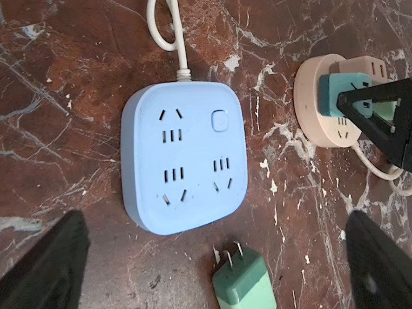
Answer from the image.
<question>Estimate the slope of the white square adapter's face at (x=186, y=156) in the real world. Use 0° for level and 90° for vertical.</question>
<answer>0°</answer>
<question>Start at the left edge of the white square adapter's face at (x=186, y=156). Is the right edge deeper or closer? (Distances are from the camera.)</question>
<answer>deeper</answer>
